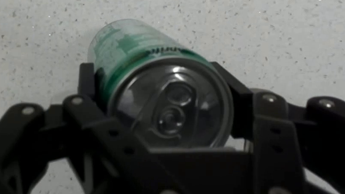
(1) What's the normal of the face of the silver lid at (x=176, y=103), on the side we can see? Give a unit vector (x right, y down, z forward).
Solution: (0.25, 0.34, -0.91)
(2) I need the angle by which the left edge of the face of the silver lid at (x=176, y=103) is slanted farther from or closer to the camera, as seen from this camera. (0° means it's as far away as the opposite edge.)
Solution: 16° closer to the camera
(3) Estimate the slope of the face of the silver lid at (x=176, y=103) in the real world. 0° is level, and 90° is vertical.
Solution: 5°
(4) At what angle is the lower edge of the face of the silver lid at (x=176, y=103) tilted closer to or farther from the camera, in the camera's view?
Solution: 22° farther from the camera
